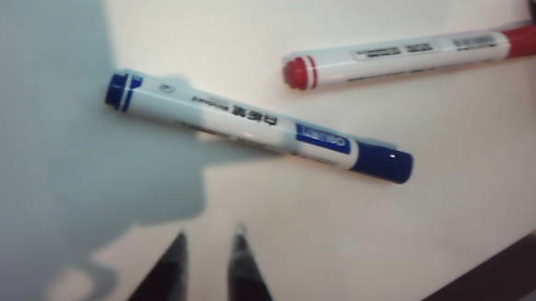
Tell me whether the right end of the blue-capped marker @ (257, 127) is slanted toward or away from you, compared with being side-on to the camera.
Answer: away
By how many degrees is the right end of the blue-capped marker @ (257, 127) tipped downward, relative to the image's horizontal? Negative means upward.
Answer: 16
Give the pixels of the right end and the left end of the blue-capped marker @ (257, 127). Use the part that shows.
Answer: (411, 171) and (109, 85)
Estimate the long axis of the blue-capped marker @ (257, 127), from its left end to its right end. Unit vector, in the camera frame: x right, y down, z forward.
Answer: x=0.89, y=0.24, z=0.38
